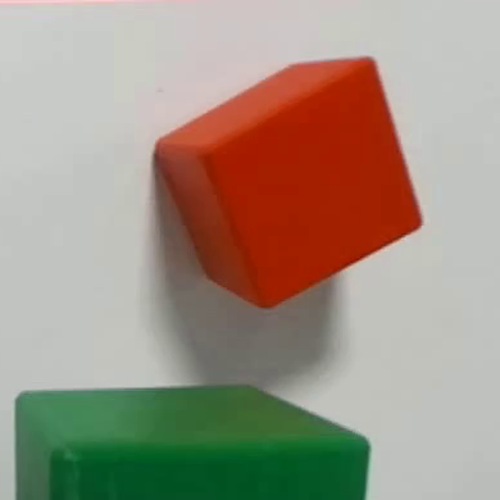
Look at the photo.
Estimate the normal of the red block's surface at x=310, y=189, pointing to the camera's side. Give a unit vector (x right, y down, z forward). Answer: (0.38, 0.17, -0.91)
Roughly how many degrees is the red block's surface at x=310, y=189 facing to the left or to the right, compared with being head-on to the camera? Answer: to the right by 26°
